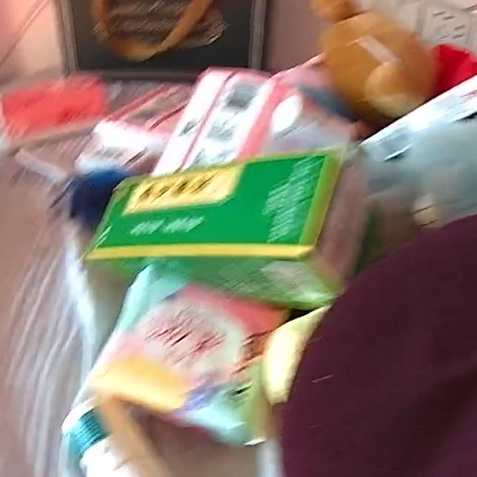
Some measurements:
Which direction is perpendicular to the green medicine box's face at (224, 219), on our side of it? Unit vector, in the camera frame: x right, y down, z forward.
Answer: (-0.57, -0.47, -0.67)
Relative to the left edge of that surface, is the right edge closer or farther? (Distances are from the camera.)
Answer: Closer
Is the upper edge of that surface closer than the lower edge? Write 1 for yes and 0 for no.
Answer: 0
